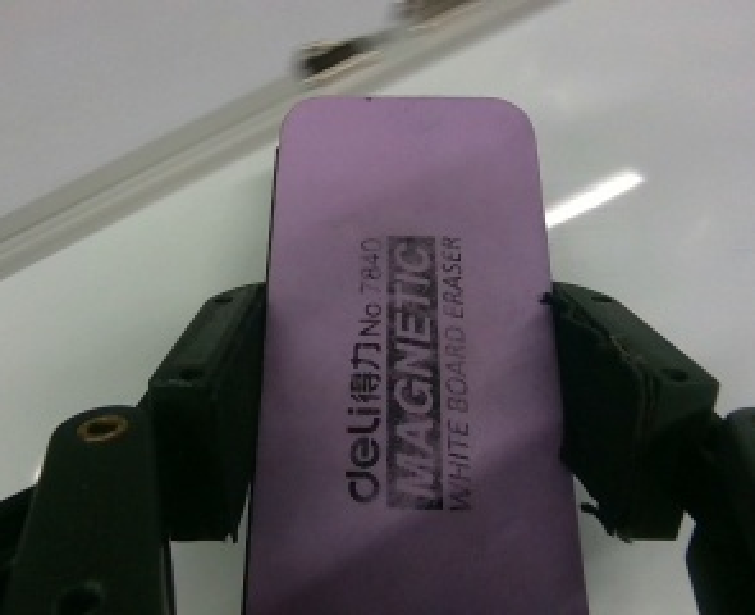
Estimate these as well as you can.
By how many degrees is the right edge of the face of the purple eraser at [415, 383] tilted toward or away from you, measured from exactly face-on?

6° away.

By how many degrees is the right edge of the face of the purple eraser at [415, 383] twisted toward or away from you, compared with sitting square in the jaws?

0°.

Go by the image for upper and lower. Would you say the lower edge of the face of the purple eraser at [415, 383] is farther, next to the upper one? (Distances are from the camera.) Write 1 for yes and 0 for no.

0

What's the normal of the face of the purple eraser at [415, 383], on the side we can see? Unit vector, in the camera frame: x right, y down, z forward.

[0.03, -0.36, -0.93]

